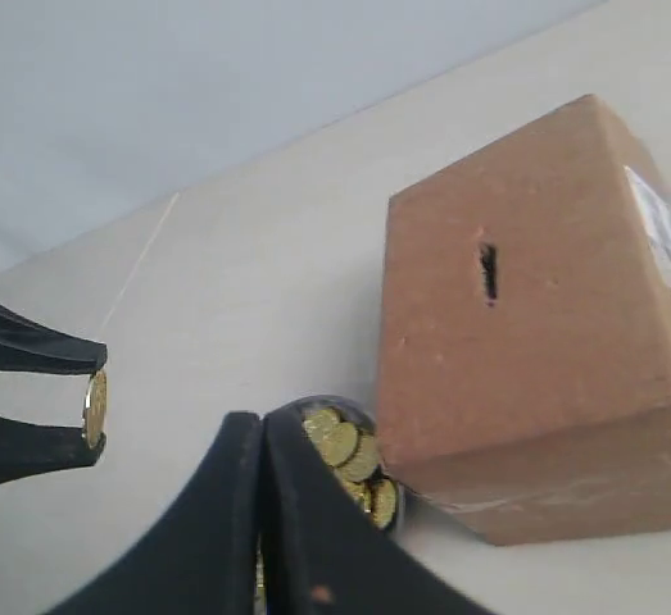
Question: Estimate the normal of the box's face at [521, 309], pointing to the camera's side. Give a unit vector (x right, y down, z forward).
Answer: (-0.63, -0.53, -0.57)

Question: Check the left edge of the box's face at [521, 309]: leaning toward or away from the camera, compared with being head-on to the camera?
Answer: away

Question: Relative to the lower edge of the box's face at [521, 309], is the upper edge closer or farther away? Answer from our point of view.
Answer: farther away

